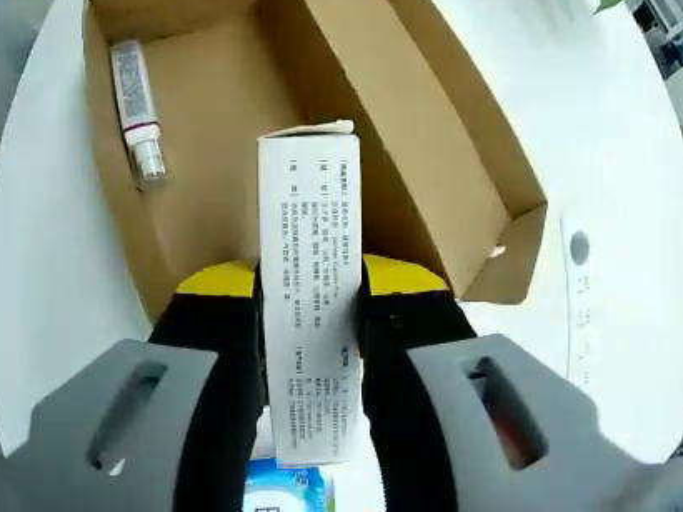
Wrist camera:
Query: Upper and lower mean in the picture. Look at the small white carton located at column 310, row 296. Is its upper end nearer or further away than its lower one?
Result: nearer
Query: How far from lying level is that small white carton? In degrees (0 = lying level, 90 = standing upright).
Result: 14 deg
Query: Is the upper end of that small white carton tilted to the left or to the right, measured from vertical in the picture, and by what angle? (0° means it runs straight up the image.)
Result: 1 deg left
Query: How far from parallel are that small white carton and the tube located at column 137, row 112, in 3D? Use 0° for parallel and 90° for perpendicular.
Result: 22 deg
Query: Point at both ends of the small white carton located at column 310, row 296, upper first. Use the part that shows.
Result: column 306, row 121 and column 314, row 464
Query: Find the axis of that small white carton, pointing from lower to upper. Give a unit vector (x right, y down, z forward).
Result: (-0.02, -0.98, -0.21)
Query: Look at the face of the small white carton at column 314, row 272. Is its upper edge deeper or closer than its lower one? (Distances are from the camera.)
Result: closer
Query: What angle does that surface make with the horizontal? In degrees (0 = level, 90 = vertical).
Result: 17 deg
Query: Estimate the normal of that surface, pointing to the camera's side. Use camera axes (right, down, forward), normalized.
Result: (0.13, 0.21, -0.97)
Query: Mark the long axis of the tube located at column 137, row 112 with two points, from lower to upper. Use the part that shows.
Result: column 155, row 182 and column 123, row 41
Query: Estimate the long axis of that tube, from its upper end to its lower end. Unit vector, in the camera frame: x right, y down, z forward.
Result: (0.39, 0.91, 0.14)
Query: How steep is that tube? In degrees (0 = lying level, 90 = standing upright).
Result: 5 deg
